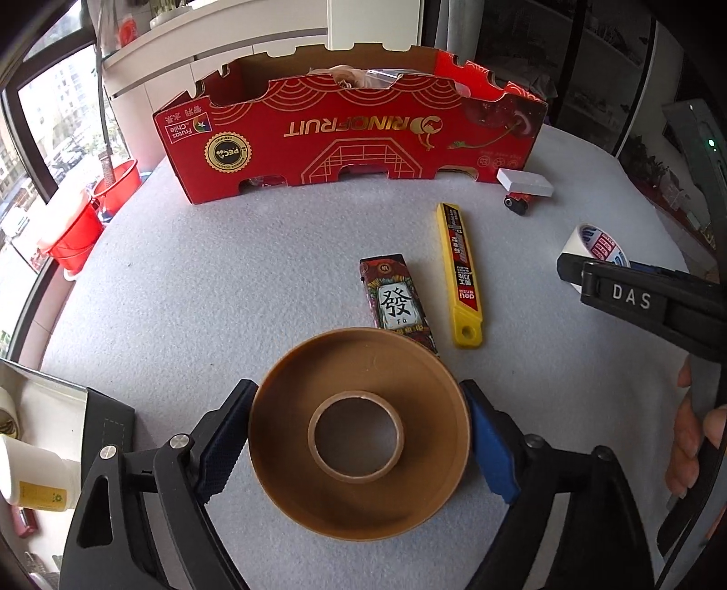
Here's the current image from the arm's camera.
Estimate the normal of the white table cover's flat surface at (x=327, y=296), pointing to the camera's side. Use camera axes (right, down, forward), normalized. x=0.03, y=-0.55, z=-0.84
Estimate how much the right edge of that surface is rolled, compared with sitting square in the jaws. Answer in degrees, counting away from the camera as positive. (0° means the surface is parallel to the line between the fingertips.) -1
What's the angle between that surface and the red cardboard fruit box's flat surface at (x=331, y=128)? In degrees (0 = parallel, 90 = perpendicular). 88 degrees
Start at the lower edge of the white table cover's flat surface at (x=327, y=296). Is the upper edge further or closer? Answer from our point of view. further
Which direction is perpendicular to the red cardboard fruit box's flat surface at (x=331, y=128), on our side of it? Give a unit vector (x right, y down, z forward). x=0.13, y=0.85, z=-0.51
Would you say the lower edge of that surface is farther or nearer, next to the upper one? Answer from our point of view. farther
